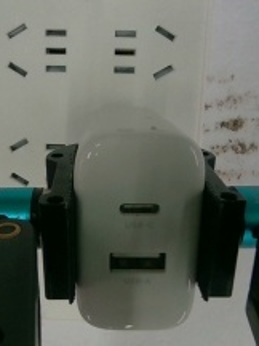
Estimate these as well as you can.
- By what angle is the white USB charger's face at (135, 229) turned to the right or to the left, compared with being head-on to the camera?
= Right by 8 degrees.
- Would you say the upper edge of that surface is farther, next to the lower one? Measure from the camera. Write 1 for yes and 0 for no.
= 0
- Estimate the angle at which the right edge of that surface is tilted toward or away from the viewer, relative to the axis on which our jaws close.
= 0 degrees.
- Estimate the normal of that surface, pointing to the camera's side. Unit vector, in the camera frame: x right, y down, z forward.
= (0.11, 0.28, -0.95)
